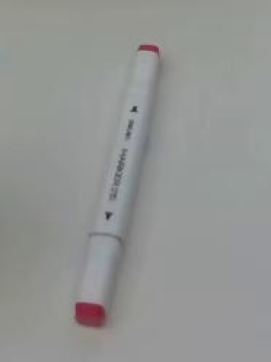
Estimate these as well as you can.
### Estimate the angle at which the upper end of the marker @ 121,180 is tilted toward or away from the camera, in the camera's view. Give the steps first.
Ends: upper 153,45; lower 86,325
Axis, lower to upper (right, down, forward): (0.18, -0.82, 0.55)
Result: 34 degrees away.

